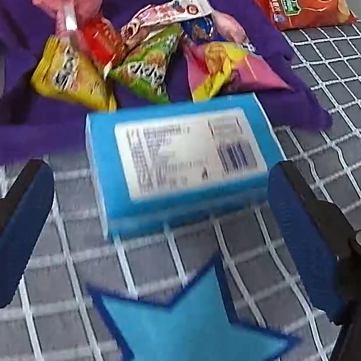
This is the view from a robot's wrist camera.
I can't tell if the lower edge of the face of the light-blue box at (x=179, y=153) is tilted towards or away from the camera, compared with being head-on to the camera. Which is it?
Towards.
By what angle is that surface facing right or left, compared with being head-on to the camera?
Right by 14°.
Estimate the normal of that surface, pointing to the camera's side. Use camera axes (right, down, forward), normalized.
(0.21, -0.39, -0.89)
